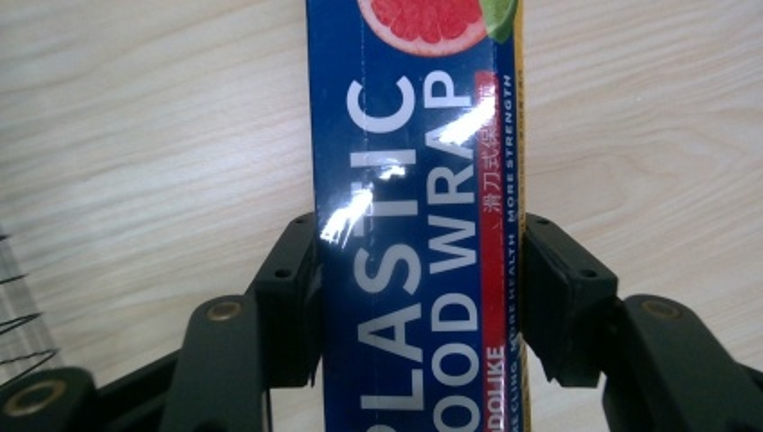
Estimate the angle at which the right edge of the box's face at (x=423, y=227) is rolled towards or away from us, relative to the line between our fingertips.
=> 3 deg towards
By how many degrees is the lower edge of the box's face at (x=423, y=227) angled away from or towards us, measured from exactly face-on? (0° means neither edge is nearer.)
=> 2 deg away
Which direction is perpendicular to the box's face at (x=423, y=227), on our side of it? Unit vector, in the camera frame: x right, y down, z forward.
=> (-0.04, 0.00, -1.00)
